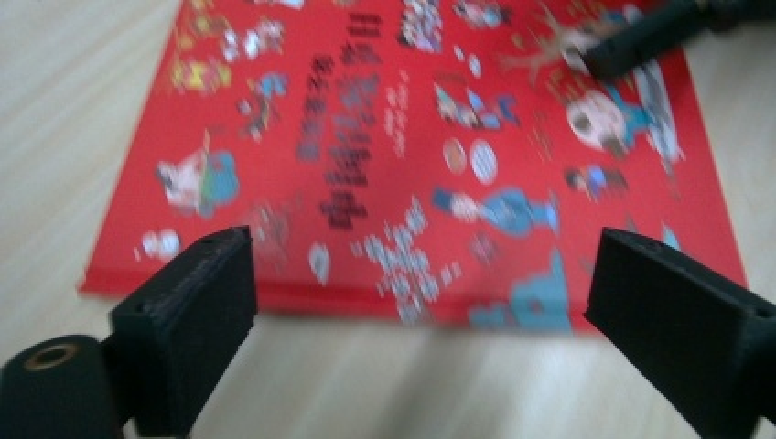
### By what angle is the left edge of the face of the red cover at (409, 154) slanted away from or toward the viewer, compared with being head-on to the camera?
5° toward the viewer

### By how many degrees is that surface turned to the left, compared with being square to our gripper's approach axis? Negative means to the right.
-2

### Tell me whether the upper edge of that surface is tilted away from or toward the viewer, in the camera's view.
away from the viewer

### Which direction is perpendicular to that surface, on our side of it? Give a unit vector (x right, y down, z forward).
[0.02, -0.35, -0.94]

